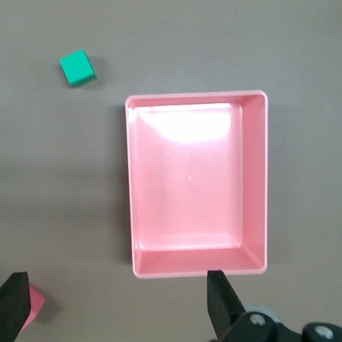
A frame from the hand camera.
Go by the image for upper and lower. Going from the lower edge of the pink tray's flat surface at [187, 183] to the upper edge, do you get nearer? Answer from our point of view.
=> Yep.
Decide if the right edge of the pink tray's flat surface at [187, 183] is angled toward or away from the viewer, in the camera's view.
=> Away from the viewer.
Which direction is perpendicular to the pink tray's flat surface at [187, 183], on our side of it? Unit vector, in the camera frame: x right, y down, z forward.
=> x=0.09, y=0.14, z=-0.99
